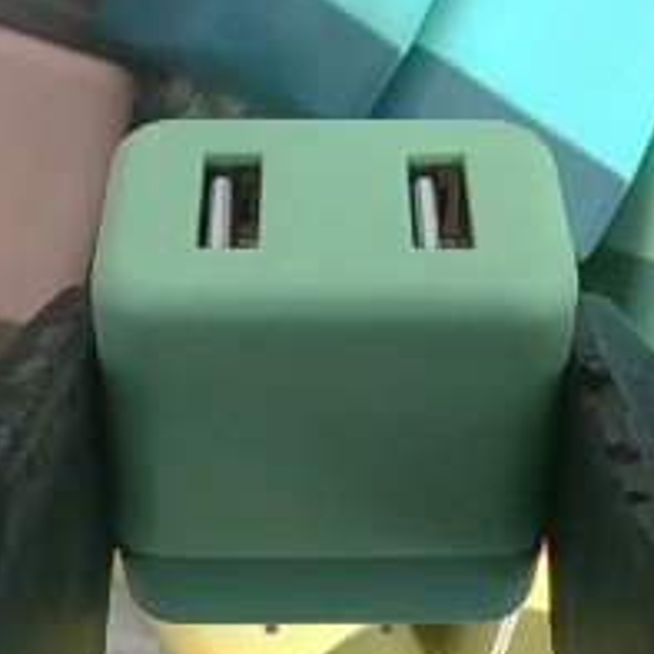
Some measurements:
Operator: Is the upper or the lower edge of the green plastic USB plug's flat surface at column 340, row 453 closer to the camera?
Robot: upper
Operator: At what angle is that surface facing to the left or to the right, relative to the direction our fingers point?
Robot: left by 2 degrees
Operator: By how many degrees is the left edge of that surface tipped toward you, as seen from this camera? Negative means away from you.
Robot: -3
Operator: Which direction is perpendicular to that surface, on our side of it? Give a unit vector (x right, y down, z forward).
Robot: (-0.04, 0.62, -0.78)
